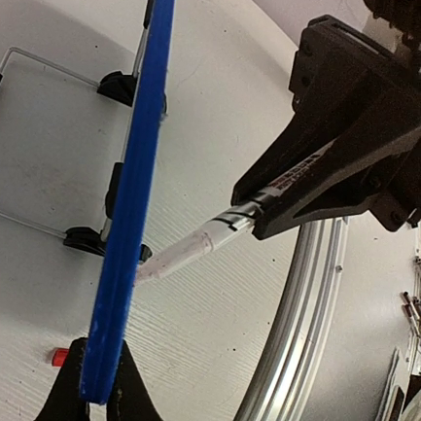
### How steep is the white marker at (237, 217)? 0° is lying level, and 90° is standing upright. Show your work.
Ends: left (135, 284); right (334, 142)
Axis, right to left (right, down, forward): (-0.80, 0.52, -0.31)
Up: (0.64, -0.24, -0.73)
Result: 24°

